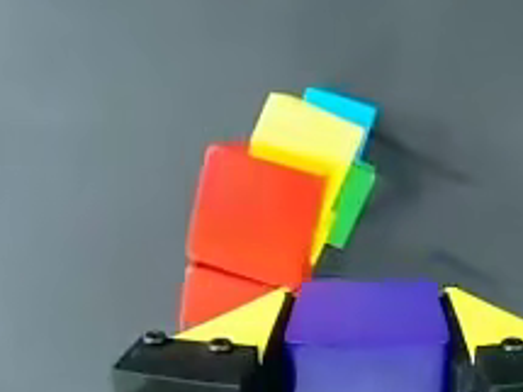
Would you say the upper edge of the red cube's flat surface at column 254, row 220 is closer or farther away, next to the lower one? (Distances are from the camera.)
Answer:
closer
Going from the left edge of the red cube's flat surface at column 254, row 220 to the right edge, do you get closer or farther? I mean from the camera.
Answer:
closer
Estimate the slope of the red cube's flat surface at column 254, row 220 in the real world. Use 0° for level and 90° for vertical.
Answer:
1 degree
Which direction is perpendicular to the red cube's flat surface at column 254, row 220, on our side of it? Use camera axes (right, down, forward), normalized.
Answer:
[-0.24, 0.14, -0.96]
